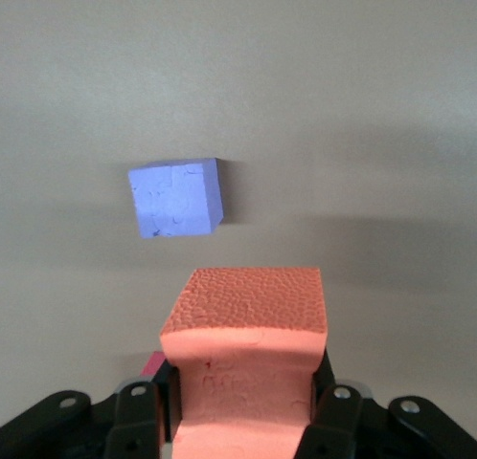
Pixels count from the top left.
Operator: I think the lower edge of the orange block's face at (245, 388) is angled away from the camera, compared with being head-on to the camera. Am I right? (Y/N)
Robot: Y
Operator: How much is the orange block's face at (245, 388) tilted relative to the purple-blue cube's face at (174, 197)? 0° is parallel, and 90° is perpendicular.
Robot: 2 deg
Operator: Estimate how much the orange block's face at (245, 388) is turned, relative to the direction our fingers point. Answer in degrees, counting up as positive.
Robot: -9
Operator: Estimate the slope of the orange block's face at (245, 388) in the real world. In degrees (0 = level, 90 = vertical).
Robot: 3 deg
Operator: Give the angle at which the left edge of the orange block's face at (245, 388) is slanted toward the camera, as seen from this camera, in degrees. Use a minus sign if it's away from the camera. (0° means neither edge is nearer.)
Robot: -8
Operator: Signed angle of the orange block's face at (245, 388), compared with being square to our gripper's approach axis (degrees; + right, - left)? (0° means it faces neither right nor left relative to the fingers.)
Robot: -3
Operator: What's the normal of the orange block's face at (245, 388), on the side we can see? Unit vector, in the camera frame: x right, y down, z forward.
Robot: x=-0.13, y=0.23, z=-0.96
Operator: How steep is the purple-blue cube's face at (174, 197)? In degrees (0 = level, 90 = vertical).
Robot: 1 deg
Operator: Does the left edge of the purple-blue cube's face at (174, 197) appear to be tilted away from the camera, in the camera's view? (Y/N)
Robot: Y
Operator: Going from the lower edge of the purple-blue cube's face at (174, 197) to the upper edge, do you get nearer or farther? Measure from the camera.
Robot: nearer
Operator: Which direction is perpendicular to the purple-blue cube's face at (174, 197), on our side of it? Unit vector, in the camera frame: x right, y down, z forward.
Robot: x=-0.13, y=0.26, z=-0.96
